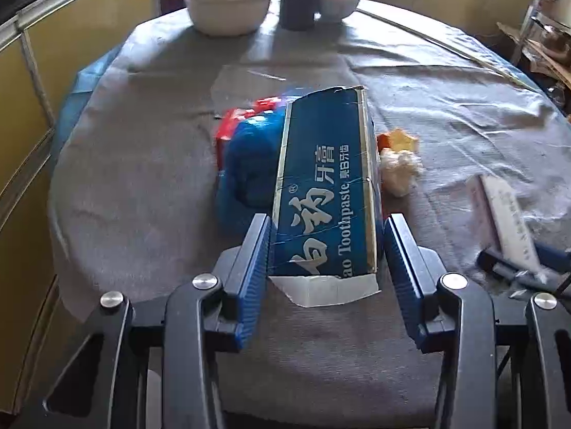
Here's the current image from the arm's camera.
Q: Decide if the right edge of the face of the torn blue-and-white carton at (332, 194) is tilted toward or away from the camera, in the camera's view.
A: toward the camera
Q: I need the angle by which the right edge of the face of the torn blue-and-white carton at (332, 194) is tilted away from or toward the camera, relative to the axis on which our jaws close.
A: toward the camera by 12 degrees
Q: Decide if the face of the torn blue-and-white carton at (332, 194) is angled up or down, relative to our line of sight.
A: up
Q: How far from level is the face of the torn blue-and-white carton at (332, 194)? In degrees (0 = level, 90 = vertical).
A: 22 degrees
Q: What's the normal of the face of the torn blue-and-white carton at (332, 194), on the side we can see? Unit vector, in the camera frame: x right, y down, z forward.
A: [-0.30, -0.39, -0.87]
